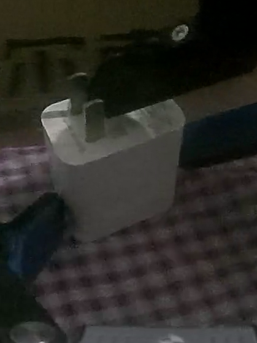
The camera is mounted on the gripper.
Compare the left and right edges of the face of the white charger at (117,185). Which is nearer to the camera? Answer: left
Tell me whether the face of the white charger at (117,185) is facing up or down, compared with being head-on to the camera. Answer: down
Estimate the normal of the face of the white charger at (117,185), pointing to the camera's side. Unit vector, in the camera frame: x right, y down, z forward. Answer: x=0.44, y=0.70, z=-0.56
